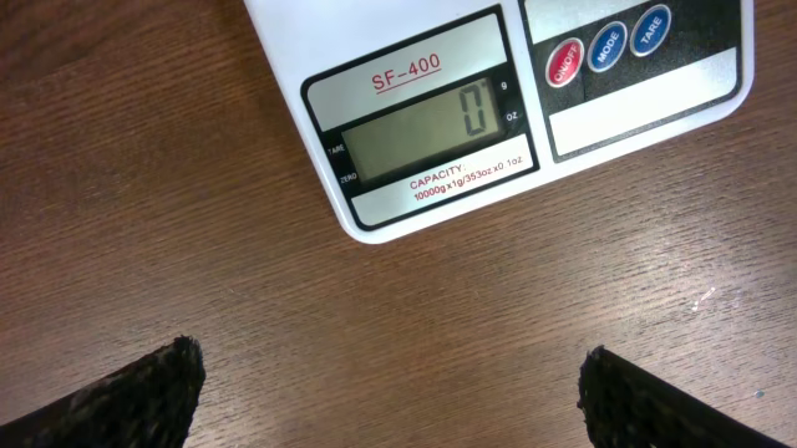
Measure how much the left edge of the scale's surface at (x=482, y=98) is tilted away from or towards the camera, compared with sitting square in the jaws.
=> 4° towards
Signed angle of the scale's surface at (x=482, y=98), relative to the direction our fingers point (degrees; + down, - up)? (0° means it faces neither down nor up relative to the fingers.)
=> -6
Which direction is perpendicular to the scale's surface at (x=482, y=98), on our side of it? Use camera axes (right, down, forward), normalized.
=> (0.06, 0.34, -0.94)
